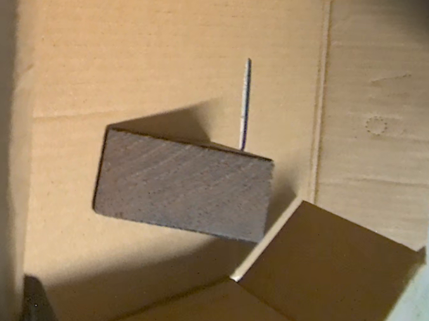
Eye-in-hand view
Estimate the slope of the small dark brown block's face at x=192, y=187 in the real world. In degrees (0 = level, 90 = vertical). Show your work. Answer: Normal (right, down, forward): x=0.56, y=0.13, z=-0.81
Up: x=0.80, y=0.24, z=-0.55
Result: 21 degrees
